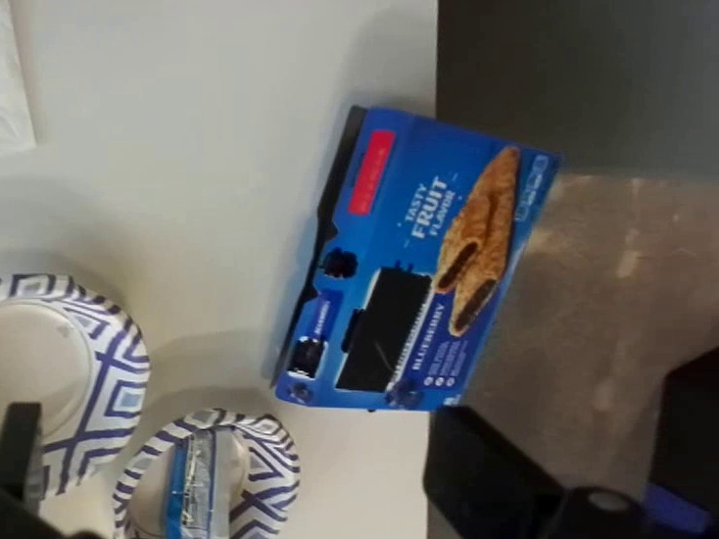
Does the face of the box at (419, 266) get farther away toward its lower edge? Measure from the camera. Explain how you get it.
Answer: Normal (right, down, forward): x=0.61, y=0.28, z=-0.74
Result: Yes.
